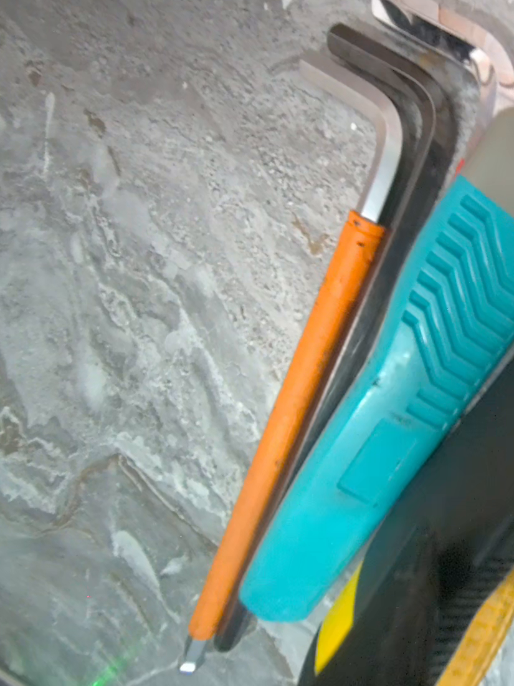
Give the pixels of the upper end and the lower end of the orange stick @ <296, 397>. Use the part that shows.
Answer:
<371, 218> and <195, 639>
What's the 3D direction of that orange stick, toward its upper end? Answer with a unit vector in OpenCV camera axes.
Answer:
x=0.27, y=-0.83, z=-0.49
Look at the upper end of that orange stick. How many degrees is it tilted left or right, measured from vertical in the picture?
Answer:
right by 23 deg
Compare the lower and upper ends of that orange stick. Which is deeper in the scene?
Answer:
lower
